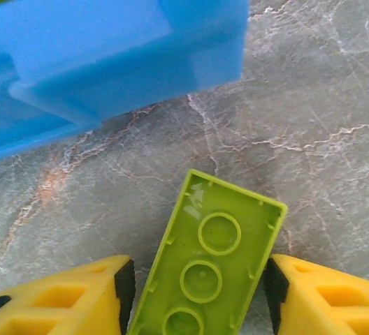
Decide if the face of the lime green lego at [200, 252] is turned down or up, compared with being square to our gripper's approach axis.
up

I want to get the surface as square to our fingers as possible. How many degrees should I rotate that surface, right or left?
turn it 8° right

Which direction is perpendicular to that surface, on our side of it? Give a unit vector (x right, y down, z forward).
x=-0.18, y=-0.02, z=-0.98

